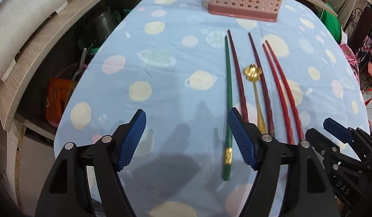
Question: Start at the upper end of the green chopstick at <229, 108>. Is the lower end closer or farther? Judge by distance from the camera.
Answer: closer

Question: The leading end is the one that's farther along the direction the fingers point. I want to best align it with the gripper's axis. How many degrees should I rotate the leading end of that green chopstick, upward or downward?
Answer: turn it down by 38°

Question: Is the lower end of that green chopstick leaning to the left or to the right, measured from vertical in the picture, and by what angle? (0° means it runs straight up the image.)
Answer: 0°

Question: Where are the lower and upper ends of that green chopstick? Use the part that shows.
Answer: <225, 180> and <225, 36>

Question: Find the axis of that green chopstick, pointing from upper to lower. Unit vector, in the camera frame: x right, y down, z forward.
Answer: x=-0.14, y=0.91, z=-0.38

